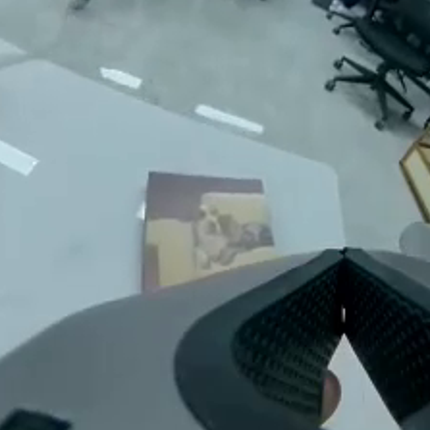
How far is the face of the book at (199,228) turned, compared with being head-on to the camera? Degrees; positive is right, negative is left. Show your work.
Normal (right, down, forward): [0.18, -0.46, -0.87]
Result: 9

